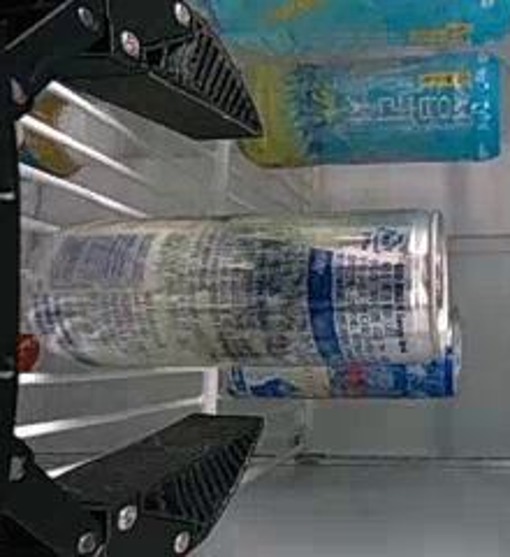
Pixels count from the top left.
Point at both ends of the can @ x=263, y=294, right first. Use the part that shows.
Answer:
x=448, y=290 and x=26, y=299
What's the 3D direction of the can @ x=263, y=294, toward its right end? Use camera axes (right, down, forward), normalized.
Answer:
[0.92, -0.02, -0.40]
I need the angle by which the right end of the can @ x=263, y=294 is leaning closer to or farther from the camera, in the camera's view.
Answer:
Closer by 26 degrees
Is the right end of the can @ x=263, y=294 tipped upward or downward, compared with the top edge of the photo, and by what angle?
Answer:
Up by 1 degree
